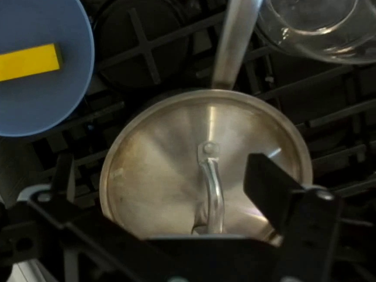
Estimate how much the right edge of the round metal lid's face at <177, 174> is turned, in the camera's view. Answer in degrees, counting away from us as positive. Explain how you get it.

Normal (right, down, forward): [0.14, 0.36, -0.92]
Result: 7

